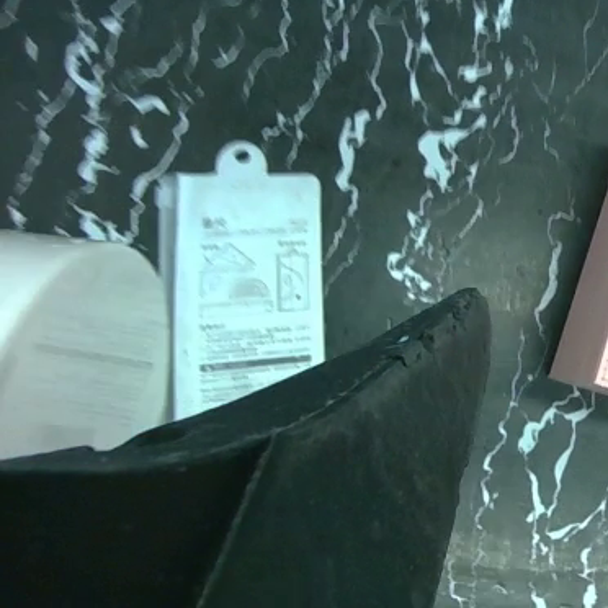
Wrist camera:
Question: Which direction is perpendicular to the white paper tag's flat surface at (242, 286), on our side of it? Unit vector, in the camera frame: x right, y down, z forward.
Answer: x=-0.09, y=-0.10, z=-0.99

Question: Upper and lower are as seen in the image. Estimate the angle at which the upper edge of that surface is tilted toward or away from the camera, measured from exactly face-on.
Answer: Away by 7 degrees

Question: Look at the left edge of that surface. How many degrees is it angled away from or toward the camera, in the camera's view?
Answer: Away by 9 degrees

